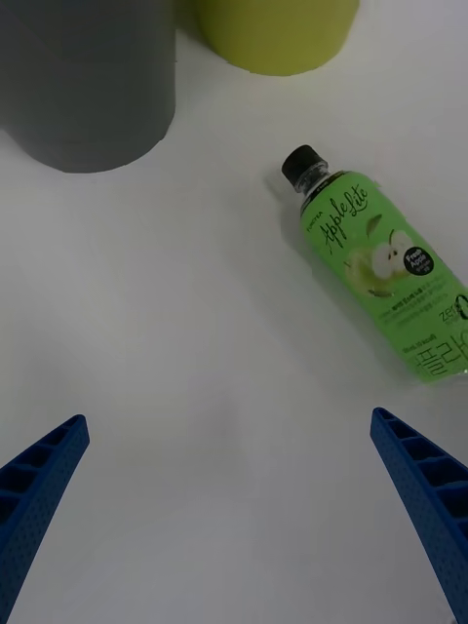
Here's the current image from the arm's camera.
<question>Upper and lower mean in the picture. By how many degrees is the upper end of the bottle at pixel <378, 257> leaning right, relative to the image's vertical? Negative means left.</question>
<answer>-36</answer>
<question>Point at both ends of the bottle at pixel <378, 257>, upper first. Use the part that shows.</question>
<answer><297, 148> and <463, 374></answer>
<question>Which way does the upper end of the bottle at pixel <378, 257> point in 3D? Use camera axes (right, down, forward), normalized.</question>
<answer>(-0.52, -0.83, 0.19)</answer>
